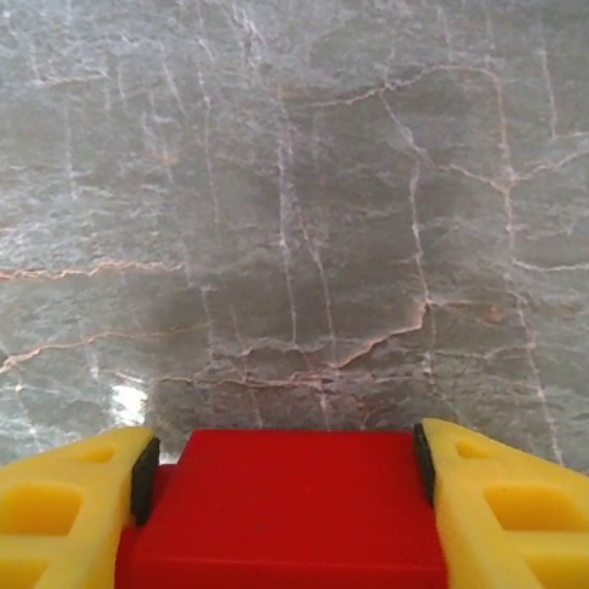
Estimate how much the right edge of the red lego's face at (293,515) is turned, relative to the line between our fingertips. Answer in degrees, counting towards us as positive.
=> 2
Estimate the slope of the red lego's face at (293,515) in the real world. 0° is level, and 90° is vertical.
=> 87 deg.
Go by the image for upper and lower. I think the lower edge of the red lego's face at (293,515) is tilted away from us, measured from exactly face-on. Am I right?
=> No.
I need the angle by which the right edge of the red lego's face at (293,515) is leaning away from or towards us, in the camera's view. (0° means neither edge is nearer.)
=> 3 deg towards.
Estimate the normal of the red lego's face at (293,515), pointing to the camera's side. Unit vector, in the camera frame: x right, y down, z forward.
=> x=-0.04, y=-0.95, z=-0.31
